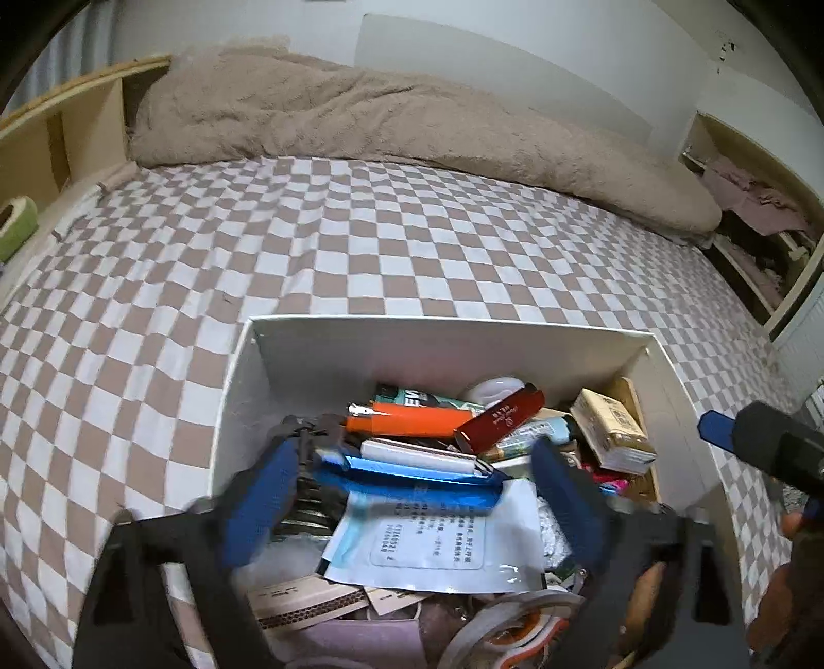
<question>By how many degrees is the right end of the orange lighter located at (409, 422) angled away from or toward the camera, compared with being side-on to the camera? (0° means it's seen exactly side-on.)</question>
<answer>Away by 14 degrees.</answer>
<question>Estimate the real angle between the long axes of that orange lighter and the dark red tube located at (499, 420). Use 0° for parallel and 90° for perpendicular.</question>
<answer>30 degrees.</answer>
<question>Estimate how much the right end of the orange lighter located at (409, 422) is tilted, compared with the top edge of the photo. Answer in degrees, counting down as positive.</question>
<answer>1</answer>
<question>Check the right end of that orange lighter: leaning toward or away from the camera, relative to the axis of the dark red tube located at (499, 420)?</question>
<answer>Toward.</answer>
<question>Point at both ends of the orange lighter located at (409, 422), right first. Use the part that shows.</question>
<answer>(474, 422) and (345, 420)</answer>
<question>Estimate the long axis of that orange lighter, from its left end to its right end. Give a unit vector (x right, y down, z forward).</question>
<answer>x=0.97, y=0.08, z=0.22</answer>
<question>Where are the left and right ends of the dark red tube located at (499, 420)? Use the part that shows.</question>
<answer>(457, 448) and (540, 389)</answer>
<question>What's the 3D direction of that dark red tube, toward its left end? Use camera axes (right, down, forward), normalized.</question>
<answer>x=-0.80, y=0.29, z=-0.53</answer>
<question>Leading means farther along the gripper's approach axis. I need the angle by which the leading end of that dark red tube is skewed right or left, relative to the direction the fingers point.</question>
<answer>Right by 55 degrees.</answer>
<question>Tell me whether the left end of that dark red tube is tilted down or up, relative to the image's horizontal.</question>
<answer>Down.</answer>
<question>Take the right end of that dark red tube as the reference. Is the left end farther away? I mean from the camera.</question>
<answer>No.</answer>
